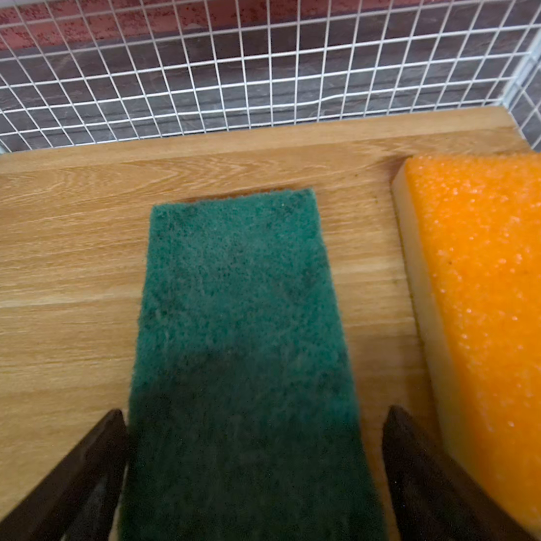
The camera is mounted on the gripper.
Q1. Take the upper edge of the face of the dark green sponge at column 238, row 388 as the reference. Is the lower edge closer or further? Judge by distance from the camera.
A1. Closer

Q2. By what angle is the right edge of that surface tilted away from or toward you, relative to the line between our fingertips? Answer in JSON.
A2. {"direction": "toward", "degrees": 6}

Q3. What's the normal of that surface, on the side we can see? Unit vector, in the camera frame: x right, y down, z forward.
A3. x=-0.04, y=-0.44, z=-0.90

